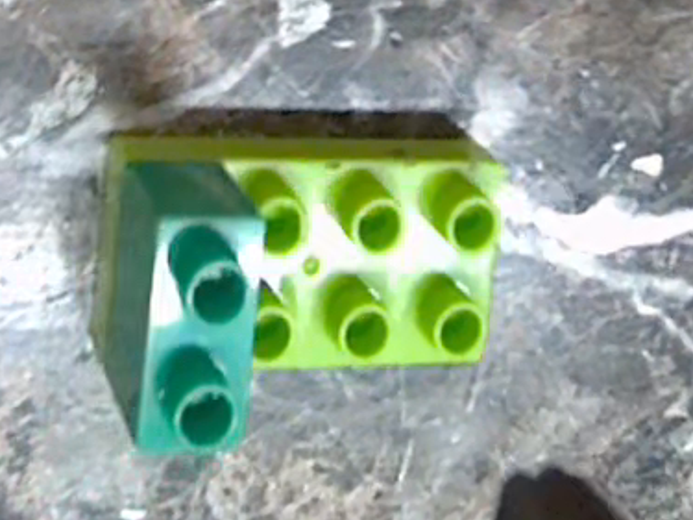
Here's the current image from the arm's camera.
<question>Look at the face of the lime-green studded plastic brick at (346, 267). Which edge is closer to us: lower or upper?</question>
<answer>Upper</answer>
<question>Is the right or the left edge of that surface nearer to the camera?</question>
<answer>Left</answer>
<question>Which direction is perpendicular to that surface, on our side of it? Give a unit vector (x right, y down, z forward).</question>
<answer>(0.39, 0.39, -0.84)</answer>
